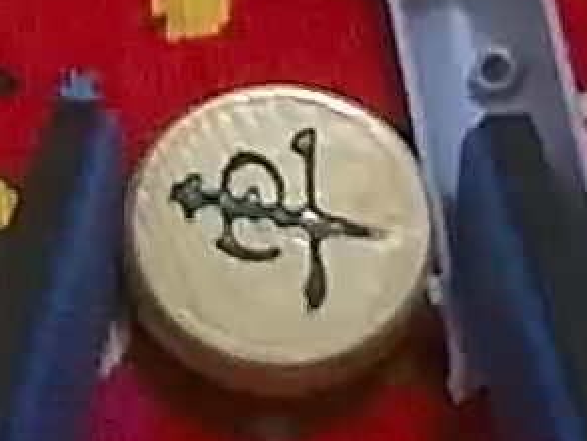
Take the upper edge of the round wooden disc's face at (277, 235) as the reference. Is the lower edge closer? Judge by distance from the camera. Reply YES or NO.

YES

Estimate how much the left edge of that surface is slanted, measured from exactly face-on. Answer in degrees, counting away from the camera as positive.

-3

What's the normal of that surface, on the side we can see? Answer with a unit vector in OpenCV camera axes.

[0.06, -0.21, -0.97]

